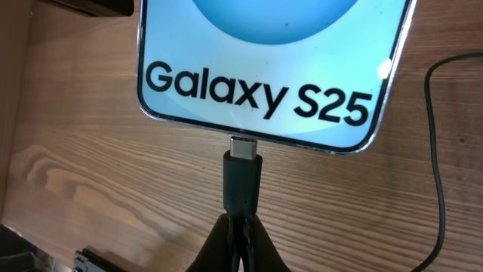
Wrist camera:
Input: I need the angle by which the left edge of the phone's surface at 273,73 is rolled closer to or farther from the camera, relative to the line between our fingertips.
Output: farther by 12°
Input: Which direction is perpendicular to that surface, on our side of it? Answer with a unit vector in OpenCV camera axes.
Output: [-0.20, 0.14, -0.97]
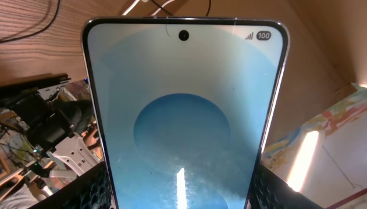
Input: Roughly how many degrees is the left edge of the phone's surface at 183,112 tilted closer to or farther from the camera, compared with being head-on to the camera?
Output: 0°
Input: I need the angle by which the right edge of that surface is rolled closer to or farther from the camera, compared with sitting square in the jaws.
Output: 0°
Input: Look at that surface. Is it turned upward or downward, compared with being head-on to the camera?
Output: down
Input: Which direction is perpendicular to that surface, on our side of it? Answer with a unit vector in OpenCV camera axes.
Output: [0.00, 0.37, -0.93]
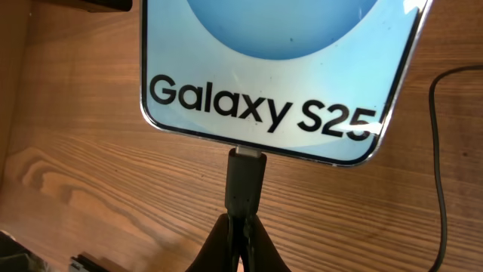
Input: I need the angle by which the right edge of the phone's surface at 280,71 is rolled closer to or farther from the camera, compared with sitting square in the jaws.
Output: closer by 11°
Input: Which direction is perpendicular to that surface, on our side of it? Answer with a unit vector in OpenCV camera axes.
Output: [-0.19, 0.29, -0.94]
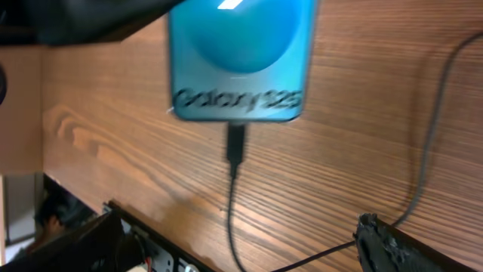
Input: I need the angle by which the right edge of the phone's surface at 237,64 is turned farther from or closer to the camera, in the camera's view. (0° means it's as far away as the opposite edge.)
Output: farther by 6°
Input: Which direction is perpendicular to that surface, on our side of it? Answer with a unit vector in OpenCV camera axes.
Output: [0.12, 0.40, -0.91]
